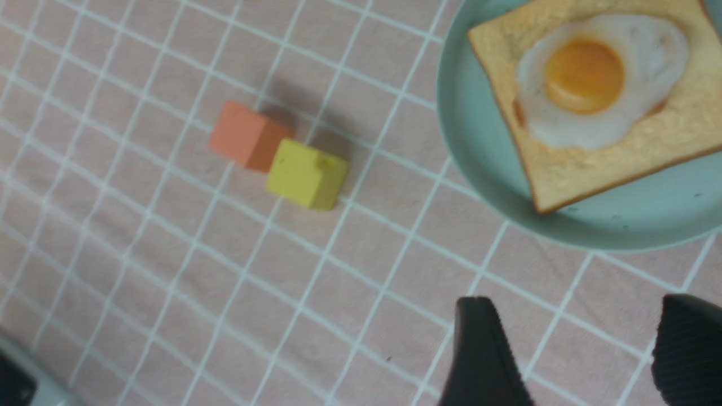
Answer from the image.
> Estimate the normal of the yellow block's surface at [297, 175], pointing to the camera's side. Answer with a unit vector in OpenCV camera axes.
(-0.31, -0.01, -0.95)
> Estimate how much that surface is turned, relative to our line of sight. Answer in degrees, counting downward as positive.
-3
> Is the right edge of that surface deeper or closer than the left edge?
closer
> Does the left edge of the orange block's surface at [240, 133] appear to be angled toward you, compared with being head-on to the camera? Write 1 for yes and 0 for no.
0
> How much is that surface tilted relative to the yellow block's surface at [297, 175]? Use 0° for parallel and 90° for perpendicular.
6 deg
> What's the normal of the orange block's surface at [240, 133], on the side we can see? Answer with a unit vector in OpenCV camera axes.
(-0.39, -0.06, -0.92)
